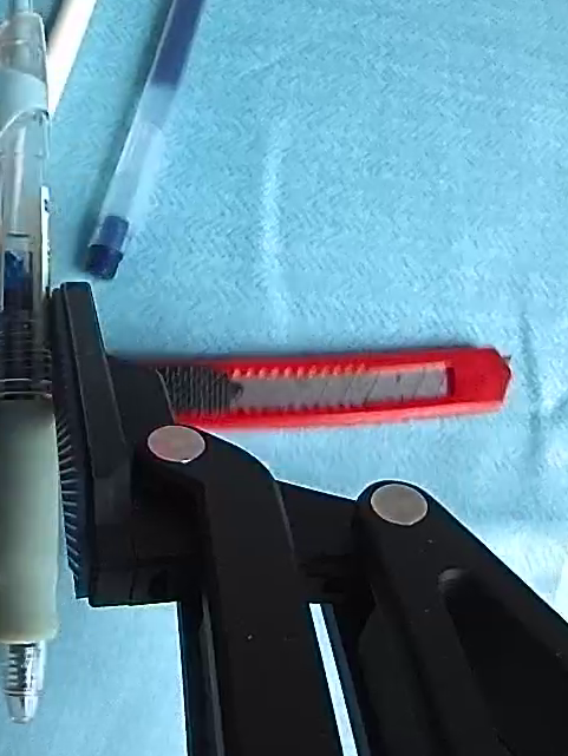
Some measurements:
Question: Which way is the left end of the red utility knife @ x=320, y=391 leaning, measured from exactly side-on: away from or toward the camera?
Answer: Toward the camera.

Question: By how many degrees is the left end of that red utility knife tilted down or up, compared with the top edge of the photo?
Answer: Down by 3°.

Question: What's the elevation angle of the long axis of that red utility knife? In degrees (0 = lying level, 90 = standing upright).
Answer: 3°.

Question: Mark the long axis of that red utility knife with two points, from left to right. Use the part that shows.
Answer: x=127, y=394 and x=511, y=374

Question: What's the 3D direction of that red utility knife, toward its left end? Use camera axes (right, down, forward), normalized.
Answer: x=-0.97, y=0.01, z=-0.23

